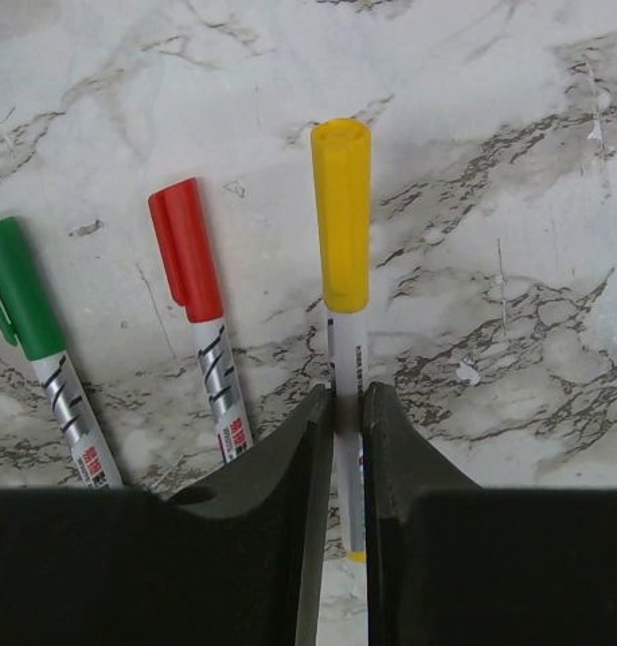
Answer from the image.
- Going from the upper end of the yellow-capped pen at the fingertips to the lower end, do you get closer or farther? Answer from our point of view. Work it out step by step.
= Ends: lower [350, 561]; upper [342, 119]
Axis, upper to lower (right, down, forward): x=0.06, y=0.80, z=0.60
Result: Farther.
